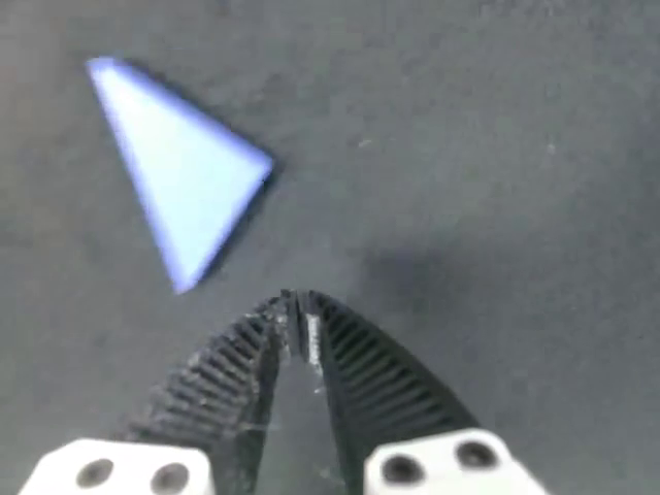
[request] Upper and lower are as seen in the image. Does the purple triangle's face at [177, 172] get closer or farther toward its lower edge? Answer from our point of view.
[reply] Farther.
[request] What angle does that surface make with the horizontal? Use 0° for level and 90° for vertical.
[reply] 4 deg.
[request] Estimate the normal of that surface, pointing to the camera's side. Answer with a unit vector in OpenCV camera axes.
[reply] [-0.01, 0.38, -0.93]
